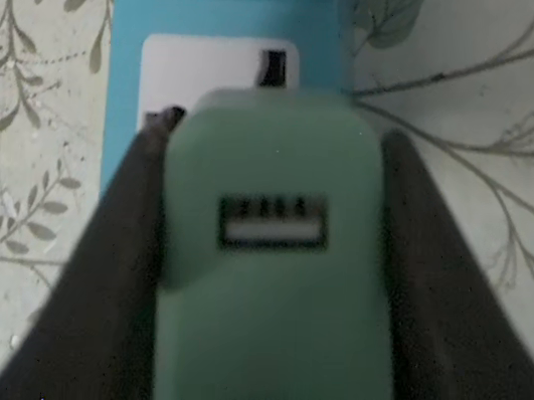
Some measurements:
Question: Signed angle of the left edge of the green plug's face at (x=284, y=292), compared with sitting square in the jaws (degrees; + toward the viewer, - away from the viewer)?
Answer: -1

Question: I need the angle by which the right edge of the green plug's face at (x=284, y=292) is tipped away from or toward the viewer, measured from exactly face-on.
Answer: 0 deg.

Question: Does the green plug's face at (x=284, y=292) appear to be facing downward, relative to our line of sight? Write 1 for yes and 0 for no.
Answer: 1

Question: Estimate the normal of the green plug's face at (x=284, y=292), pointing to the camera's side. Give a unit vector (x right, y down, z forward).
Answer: (-0.03, 0.24, -0.97)

